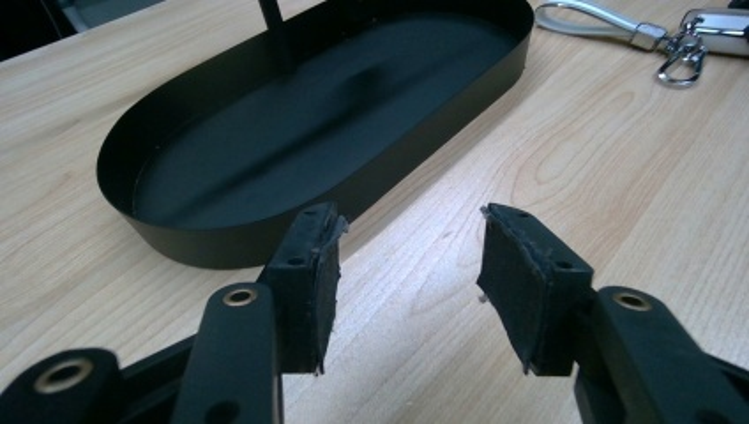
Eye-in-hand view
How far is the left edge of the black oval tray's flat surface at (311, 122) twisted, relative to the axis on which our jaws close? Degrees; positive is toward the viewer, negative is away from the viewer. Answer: -5
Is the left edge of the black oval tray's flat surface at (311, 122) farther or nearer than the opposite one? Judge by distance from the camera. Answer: Farther.
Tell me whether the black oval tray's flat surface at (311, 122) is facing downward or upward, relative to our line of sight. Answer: Up.
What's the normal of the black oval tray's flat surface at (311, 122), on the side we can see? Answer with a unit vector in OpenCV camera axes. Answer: [-0.08, -0.64, -0.76]
